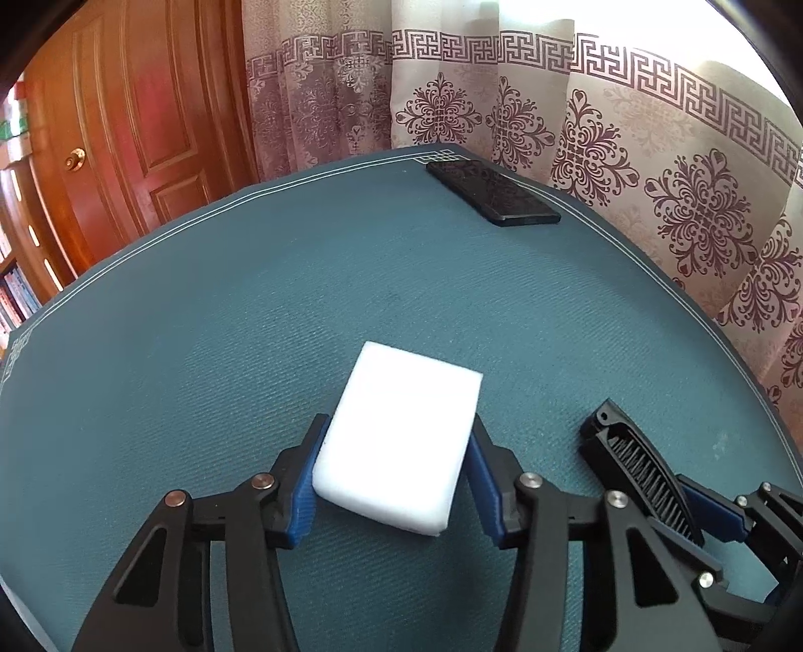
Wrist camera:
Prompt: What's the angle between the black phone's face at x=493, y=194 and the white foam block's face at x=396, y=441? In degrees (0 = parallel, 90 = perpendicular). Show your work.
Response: Normal (right, down, forward): [-0.02, -0.68, -0.73]
Other normal: [0.05, -0.61, -0.79]
Result: 6 degrees

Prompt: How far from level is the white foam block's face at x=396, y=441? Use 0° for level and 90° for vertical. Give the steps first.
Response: Normal (right, down, forward): [0.05, -0.61, -0.79]
Up: [0.00, -0.67, -0.74]
Result: 5 degrees

